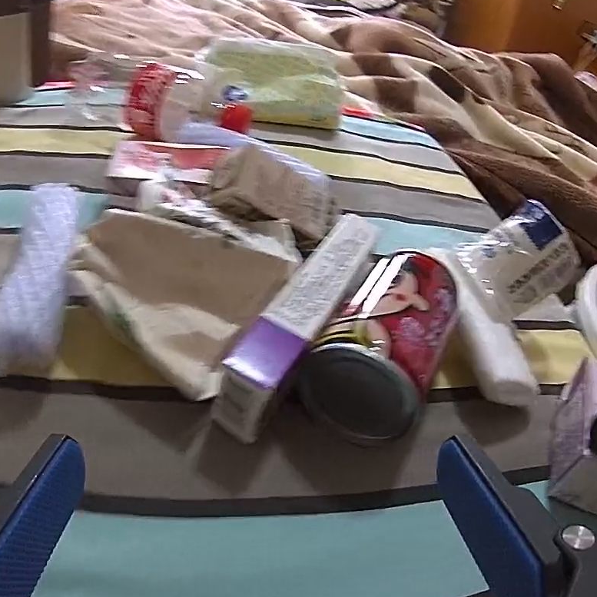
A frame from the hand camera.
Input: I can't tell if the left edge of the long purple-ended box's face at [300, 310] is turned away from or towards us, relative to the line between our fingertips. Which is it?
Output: Towards
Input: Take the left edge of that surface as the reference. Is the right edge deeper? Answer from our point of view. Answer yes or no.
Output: Yes
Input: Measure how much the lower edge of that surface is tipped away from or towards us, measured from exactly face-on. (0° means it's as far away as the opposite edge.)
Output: 46° towards
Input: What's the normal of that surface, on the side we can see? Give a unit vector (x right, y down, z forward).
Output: (0.24, -0.72, -0.65)
